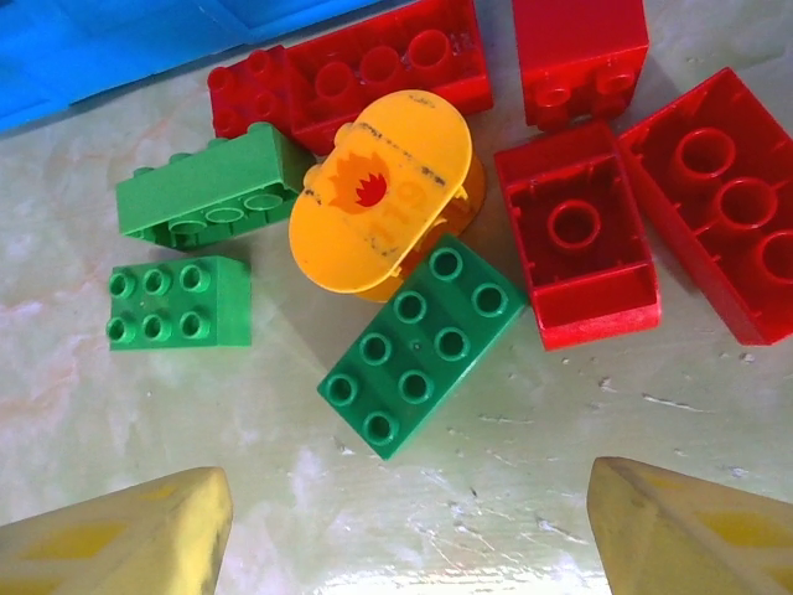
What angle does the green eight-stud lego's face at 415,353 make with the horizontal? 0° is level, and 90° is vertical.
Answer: 1°.
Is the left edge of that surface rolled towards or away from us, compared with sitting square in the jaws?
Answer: Away from us.
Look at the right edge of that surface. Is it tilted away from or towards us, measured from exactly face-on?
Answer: Towards us.
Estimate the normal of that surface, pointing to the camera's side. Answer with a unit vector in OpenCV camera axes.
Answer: x=-0.30, y=-0.09, z=-0.95
